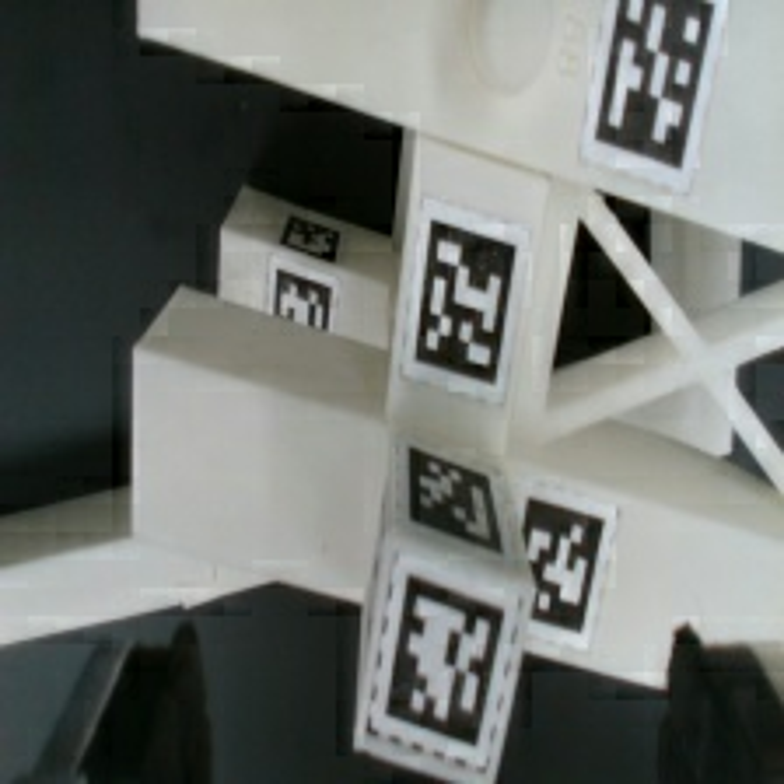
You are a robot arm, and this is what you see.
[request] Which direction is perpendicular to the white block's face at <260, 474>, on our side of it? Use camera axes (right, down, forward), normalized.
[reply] [-0.01, 0.34, -0.94]
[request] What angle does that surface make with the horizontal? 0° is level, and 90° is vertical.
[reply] 1°
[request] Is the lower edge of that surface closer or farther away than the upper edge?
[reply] farther away
